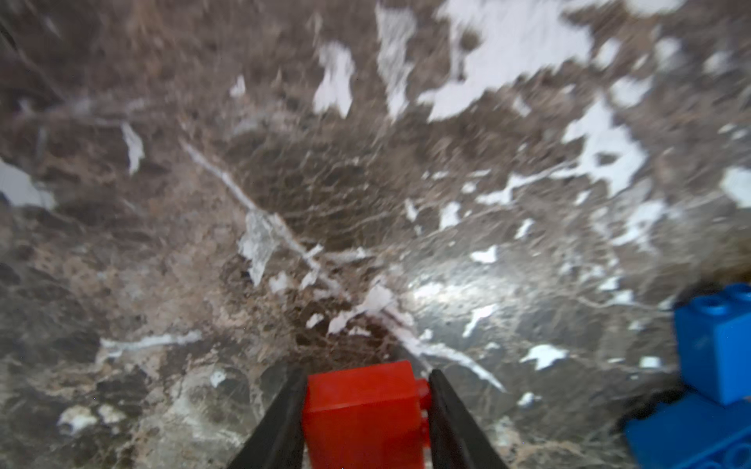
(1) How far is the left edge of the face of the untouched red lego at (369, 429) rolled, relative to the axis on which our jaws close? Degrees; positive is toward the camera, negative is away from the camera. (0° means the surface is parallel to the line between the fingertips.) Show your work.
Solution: Normal (right, down, forward): [0.09, 0.19, -0.98]
Line between the fingertips: [1.00, 0.00, 0.05]
Result: 2
